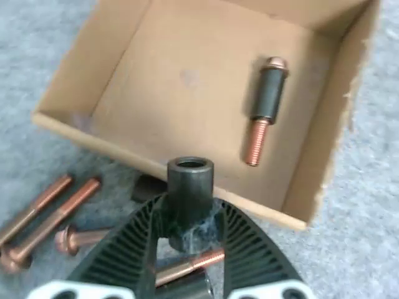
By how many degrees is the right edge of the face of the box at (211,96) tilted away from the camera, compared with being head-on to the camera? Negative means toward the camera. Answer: 0
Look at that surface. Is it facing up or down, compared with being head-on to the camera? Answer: Up
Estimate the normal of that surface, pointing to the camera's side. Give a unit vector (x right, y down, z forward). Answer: [-0.05, -0.22, -0.97]
